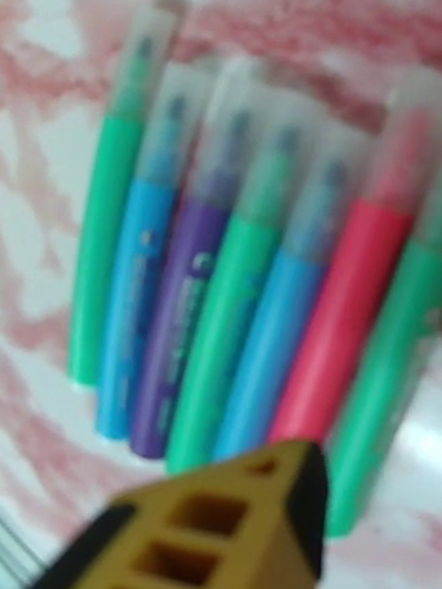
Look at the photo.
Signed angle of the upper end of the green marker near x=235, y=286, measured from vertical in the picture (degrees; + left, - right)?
-17

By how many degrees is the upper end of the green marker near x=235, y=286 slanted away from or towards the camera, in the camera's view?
22 degrees towards the camera.

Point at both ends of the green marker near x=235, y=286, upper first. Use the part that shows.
x=303, y=95 and x=184, y=477

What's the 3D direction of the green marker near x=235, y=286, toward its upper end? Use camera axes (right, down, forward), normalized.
x=0.29, y=-0.89, z=-0.35

